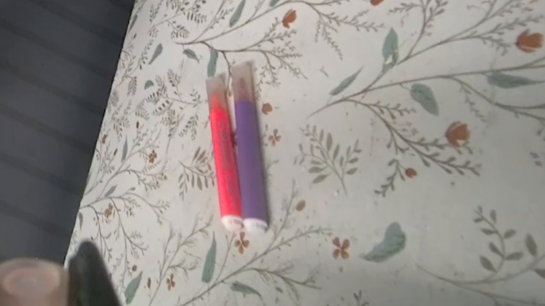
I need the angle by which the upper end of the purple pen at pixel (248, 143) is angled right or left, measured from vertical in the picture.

5 degrees left.

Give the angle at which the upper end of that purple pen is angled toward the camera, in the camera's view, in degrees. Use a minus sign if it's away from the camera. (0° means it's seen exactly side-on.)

-32

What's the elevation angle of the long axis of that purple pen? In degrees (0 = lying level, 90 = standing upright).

0 degrees.

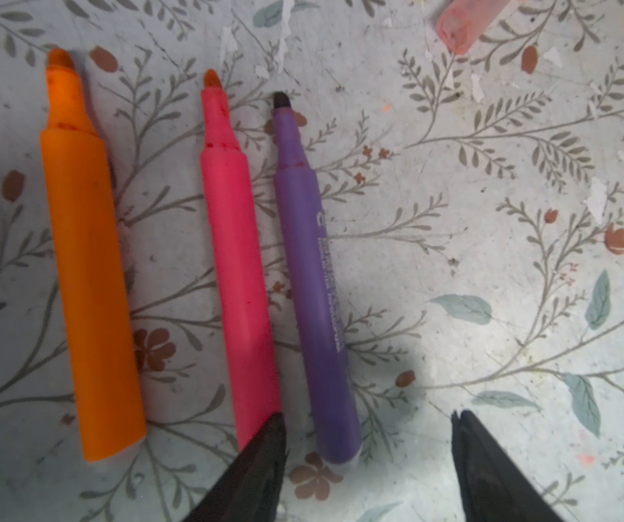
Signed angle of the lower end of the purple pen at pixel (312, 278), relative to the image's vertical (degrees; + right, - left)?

9

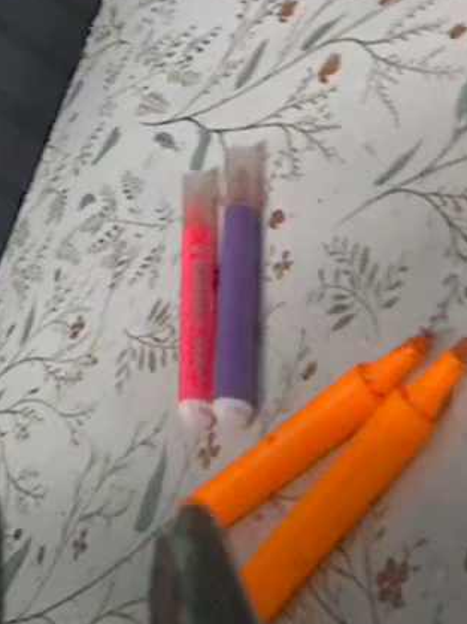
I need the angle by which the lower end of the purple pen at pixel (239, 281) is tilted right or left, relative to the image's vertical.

2 degrees left.

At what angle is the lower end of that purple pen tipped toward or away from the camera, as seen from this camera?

40 degrees toward.

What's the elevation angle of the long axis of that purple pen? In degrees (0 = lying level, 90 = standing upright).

1 degree.

